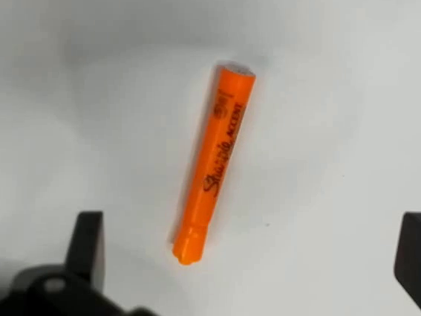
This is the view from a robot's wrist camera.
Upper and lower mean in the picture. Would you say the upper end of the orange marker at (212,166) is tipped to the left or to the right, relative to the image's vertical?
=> to the right
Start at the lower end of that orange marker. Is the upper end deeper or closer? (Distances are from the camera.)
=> closer
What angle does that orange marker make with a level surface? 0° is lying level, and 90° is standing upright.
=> 4 degrees
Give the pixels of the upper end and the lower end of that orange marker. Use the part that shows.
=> (241,67) and (182,264)
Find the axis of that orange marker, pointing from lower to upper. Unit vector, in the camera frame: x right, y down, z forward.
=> [0.27, -0.92, -0.27]
